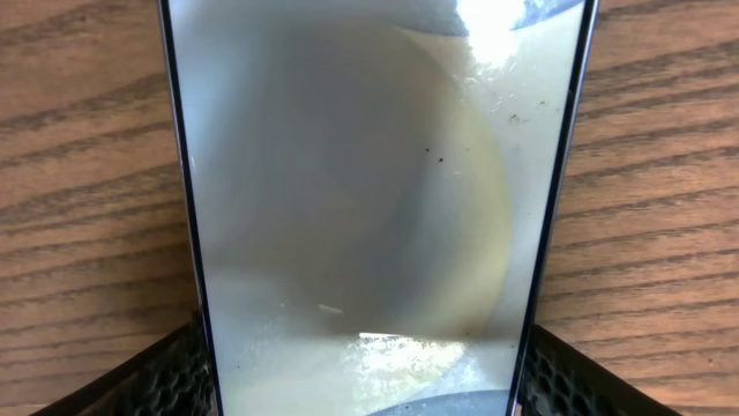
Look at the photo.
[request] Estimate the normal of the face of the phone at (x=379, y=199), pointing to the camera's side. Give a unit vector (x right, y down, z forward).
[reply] [-0.01, 0.32, -0.95]
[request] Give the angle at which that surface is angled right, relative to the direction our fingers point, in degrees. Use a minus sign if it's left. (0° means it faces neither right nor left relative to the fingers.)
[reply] 0
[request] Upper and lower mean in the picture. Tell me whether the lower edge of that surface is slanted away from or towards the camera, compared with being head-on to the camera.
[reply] away
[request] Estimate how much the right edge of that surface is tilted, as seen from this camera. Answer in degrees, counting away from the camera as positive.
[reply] 1
